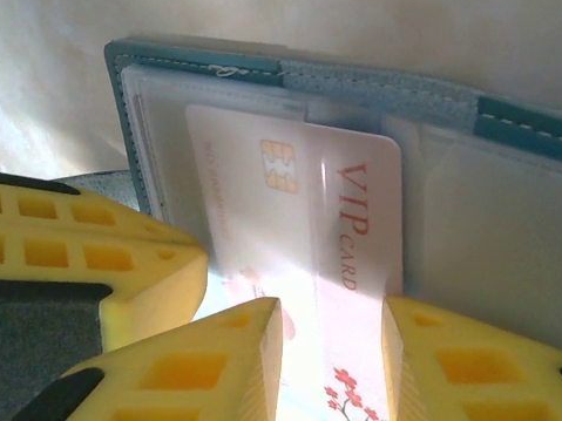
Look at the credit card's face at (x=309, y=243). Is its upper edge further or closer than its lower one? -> closer
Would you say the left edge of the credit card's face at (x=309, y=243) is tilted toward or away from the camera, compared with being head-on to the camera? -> away from the camera
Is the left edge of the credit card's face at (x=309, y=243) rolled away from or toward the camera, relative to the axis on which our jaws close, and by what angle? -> away from the camera by 31 deg
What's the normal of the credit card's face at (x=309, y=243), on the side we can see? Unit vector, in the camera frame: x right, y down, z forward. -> [-0.59, 0.46, -0.66]
